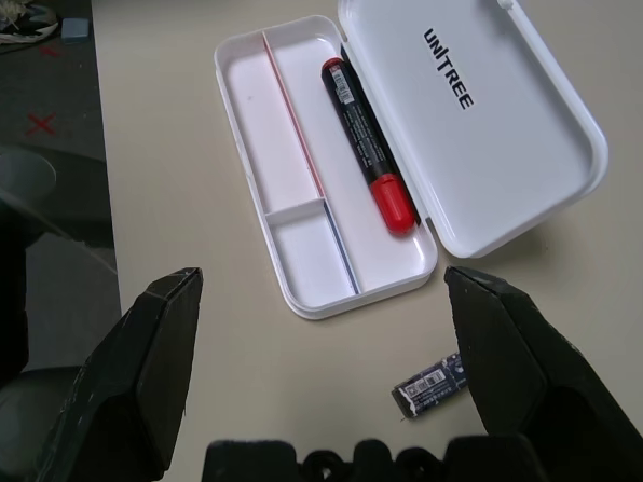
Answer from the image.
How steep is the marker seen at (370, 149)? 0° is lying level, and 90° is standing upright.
2 deg
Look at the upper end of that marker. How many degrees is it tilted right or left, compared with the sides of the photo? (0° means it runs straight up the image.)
24 deg left
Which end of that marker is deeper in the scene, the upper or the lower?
the upper end
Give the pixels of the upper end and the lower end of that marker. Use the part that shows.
(330, 59) and (407, 233)
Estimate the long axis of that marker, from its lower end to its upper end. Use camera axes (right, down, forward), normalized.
(-0.33, -0.89, 0.31)
